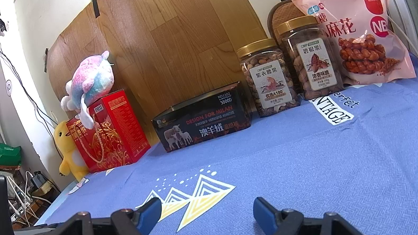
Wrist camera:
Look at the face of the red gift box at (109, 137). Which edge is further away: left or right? The left edge.
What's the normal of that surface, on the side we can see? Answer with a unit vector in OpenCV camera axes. (-0.23, 0.28, -0.93)
